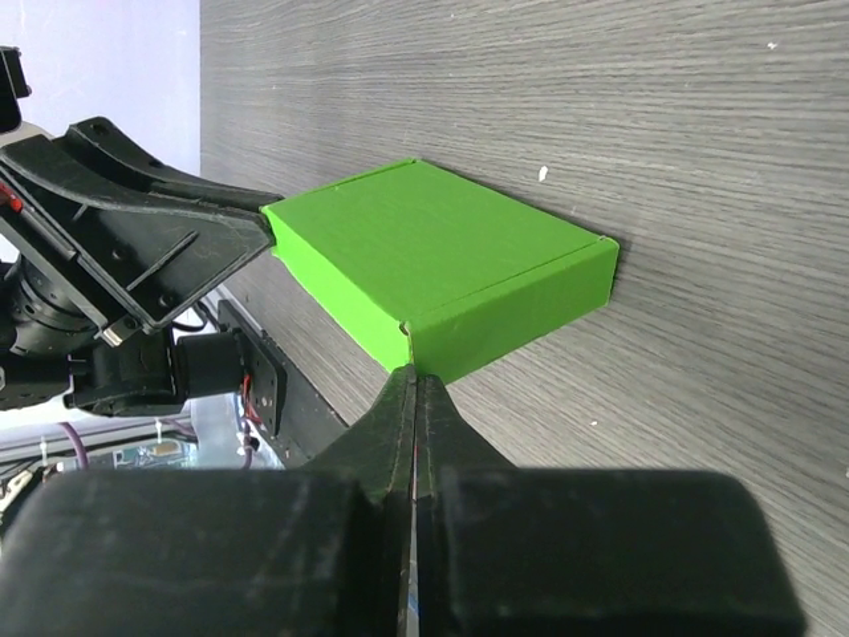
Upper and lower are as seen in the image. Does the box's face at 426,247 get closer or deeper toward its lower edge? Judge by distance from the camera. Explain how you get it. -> Normal (right, down, forward): x=-0.09, y=-0.82, z=-0.57
Result: closer
